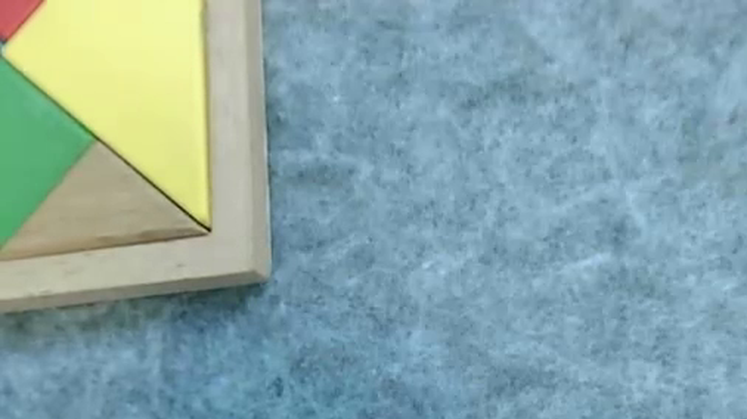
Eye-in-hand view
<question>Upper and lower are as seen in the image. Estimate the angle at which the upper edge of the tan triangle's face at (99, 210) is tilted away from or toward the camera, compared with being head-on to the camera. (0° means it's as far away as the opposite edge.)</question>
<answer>Away by 21°</answer>
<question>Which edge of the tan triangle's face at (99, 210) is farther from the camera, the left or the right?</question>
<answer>Left</answer>
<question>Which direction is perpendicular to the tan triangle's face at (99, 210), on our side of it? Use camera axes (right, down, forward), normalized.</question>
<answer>x=-0.24, y=-0.33, z=-0.91</answer>
